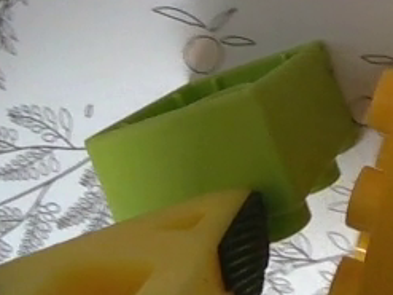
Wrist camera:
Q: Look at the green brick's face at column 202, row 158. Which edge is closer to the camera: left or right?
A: The right edge
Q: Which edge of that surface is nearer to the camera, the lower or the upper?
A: The upper edge
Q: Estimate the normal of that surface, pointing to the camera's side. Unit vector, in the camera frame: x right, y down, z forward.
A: (-0.44, 0.36, -0.82)
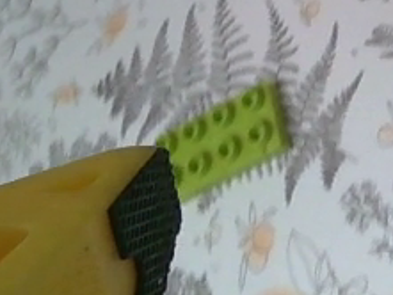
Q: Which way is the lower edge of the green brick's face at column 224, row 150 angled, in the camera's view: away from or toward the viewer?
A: Toward the viewer
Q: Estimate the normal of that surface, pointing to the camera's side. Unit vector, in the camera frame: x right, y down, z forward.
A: (-0.61, -0.19, -0.77)
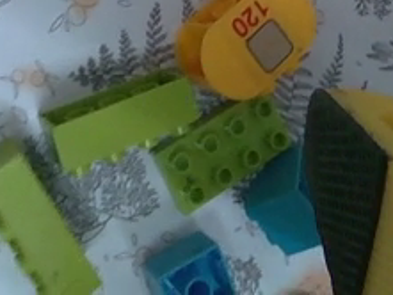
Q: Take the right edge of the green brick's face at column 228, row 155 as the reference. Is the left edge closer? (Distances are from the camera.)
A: Yes
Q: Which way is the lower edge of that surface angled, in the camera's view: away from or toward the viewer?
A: Away from the viewer
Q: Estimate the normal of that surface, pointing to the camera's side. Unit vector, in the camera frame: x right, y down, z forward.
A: (0.38, 0.17, -0.91)
